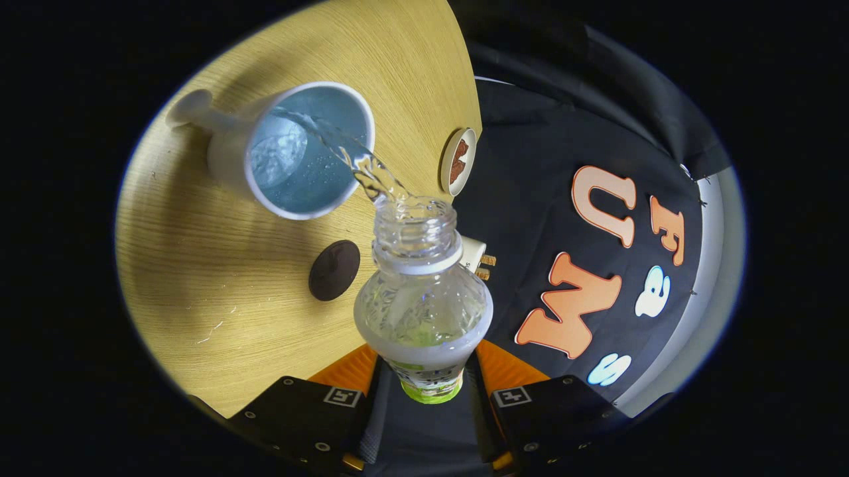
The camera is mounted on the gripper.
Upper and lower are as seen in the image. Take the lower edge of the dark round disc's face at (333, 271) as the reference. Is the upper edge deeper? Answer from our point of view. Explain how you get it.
Normal (right, down, forward): x=0.90, y=0.34, z=-0.28
Result: No.

